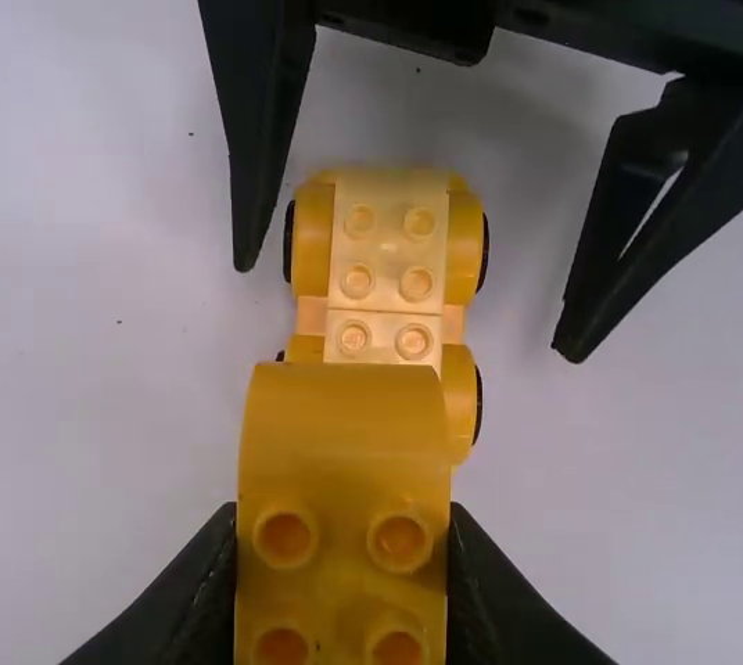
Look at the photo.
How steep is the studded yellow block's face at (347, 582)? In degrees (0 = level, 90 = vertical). 2 deg
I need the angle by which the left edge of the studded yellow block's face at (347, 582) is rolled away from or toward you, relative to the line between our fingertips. away by 2 deg
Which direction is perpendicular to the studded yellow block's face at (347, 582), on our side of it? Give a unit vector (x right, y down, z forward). x=0.04, y=-0.08, z=-1.00
